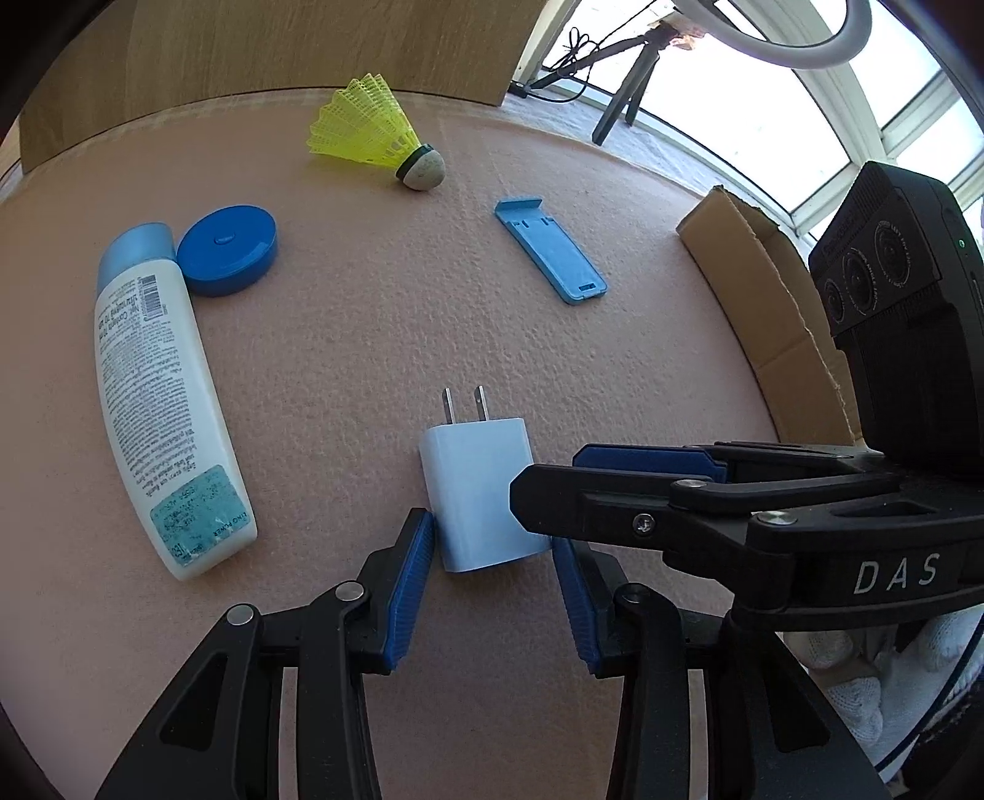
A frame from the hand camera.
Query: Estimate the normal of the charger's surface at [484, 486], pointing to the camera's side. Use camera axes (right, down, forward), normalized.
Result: [0.28, -0.34, -0.90]
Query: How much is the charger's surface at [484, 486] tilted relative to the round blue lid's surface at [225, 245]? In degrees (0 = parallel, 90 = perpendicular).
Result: 7 degrees
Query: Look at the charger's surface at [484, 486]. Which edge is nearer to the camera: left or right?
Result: the left edge
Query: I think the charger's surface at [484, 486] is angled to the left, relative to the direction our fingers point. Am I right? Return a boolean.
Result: false
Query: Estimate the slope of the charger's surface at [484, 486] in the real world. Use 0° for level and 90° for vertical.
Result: 6 degrees
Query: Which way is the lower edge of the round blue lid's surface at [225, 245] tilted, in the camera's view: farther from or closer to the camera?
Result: closer to the camera
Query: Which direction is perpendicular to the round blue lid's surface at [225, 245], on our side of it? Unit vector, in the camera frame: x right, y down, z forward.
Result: [0.39, -0.36, -0.85]
